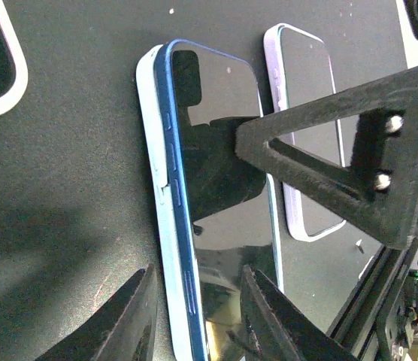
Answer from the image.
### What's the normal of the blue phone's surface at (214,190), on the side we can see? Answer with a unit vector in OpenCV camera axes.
[0.76, -0.06, -0.65]

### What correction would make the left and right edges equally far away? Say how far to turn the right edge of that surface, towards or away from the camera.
Turn it towards the camera by 50 deg

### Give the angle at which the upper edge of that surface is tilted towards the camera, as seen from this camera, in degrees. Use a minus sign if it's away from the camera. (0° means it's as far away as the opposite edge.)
-3

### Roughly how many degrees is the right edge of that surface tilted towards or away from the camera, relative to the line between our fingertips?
Away from the camera by 48 deg

